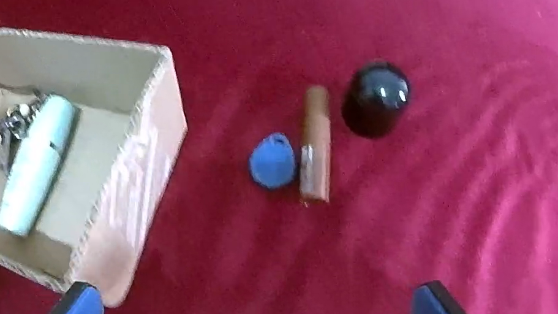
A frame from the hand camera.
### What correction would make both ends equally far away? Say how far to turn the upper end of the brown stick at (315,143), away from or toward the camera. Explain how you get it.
Ends: upper (317,85); lower (313,202)
Axis, lower to upper (right, down, forward): [0.08, -0.89, 0.45]
Result: Turn it 30° toward the camera.

